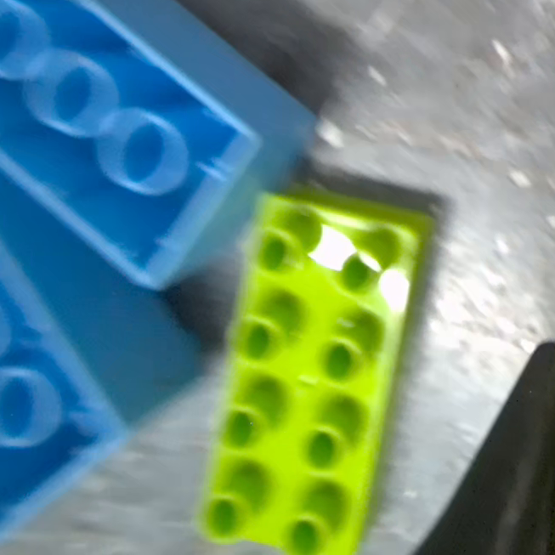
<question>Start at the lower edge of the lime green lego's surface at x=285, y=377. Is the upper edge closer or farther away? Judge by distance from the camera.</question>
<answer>closer</answer>
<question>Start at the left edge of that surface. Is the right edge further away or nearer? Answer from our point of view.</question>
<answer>nearer</answer>
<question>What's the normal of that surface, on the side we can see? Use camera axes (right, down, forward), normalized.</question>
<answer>x=-0.53, y=0.31, z=-0.79</answer>
